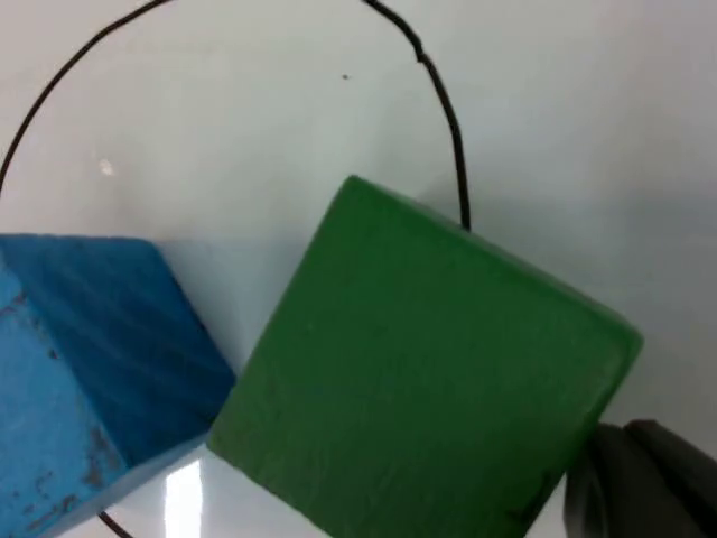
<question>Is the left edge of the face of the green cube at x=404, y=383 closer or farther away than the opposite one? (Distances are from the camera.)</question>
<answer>Farther away.</answer>
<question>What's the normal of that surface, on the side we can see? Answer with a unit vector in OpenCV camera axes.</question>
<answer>x=-0.22, y=-0.10, z=-0.97</answer>
